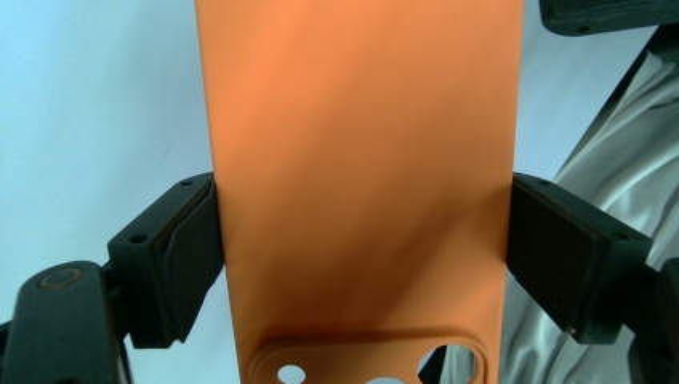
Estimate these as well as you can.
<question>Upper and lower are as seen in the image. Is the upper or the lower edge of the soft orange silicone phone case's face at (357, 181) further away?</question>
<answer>Lower.</answer>
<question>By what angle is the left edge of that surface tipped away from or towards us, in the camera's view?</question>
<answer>Towards by 4°.</answer>
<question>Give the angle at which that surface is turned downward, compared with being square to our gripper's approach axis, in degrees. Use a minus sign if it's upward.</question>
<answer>-7</answer>
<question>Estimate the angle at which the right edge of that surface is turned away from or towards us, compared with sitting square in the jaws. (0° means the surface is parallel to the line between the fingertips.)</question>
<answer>Away by 1°.</answer>
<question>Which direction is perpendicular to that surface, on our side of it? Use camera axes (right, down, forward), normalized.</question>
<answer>(0.02, 0.20, -0.98)</answer>
